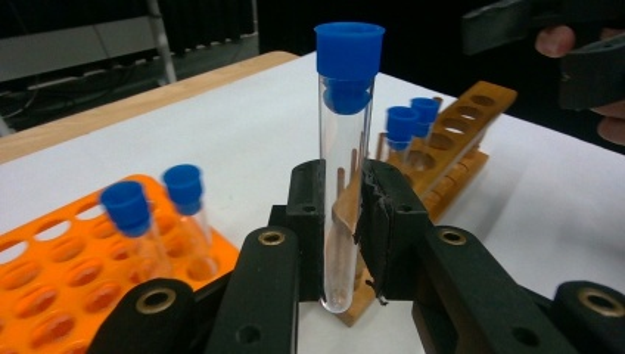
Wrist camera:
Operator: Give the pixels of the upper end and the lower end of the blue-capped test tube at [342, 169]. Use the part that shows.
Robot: [346, 22] and [339, 312]
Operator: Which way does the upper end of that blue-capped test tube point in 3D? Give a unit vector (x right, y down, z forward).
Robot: (-0.03, -0.83, -0.56)
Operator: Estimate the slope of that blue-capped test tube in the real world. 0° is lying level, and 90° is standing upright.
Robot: 82 degrees
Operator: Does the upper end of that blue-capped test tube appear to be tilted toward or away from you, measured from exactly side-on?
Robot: toward
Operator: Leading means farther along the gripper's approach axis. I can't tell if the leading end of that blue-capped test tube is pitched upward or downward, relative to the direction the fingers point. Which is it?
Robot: down
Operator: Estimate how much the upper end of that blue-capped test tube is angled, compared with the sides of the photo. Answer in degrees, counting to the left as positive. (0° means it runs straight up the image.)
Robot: -1
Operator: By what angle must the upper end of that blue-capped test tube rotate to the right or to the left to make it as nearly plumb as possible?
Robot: turn it right by 6 degrees
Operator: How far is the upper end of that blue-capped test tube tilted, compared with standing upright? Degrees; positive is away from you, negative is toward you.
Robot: 5
